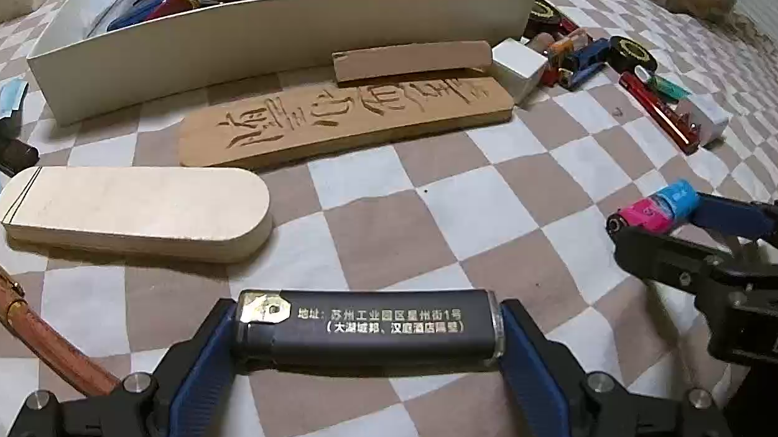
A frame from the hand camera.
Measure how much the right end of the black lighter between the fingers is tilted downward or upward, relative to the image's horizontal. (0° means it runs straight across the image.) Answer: 0°
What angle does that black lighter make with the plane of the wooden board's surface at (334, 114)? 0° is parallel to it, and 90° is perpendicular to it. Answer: 4°
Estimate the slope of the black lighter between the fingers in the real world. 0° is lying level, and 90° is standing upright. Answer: 3°
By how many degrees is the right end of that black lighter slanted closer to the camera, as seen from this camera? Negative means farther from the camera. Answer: -2
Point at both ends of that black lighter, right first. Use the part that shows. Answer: (503, 325) and (235, 326)
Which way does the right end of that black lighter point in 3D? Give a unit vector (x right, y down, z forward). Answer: x=1.00, y=0.00, z=0.08
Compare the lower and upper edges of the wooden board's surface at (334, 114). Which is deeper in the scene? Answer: the upper edge
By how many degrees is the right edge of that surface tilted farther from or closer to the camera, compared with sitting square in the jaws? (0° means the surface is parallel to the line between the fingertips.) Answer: 4° farther from the camera
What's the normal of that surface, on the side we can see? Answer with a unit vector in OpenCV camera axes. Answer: x=0.13, y=-0.58, z=-0.80
